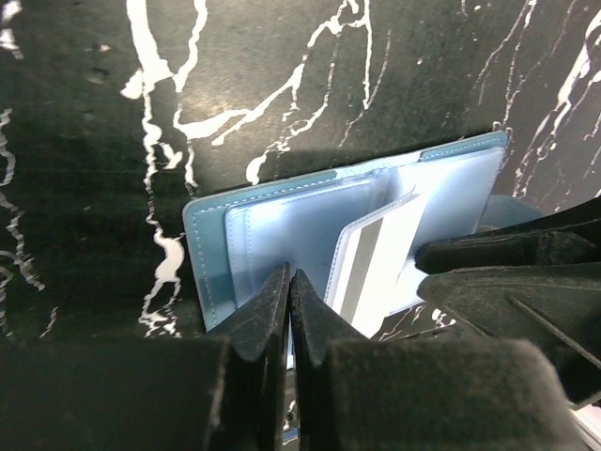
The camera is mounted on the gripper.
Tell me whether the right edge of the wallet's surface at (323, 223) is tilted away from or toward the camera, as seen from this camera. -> Away.
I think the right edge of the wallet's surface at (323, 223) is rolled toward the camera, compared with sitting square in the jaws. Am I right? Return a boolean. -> False
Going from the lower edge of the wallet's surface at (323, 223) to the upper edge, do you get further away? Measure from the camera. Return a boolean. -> False
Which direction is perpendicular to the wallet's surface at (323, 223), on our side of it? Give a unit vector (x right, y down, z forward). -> (0.46, 0.47, -0.75)
